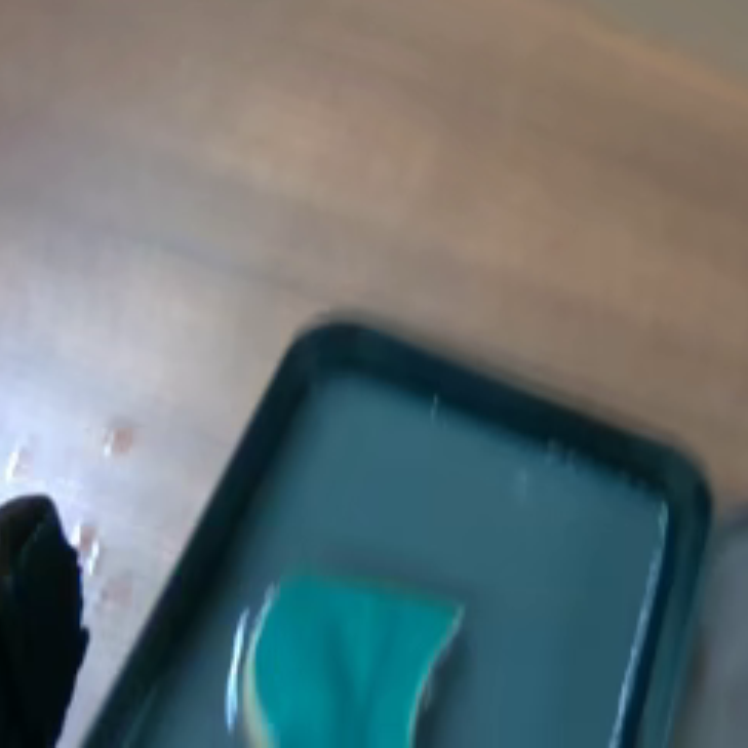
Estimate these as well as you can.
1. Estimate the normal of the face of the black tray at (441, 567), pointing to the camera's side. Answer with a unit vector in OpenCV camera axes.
[0.09, -0.41, -0.91]
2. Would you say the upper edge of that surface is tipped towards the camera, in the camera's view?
no
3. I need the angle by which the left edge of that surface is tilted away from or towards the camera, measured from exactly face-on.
towards by 9°
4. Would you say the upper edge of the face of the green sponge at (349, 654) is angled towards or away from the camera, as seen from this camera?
away
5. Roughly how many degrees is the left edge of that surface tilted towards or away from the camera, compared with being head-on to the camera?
towards by 4°
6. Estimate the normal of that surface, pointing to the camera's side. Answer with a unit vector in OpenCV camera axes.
[0.09, -0.38, -0.92]
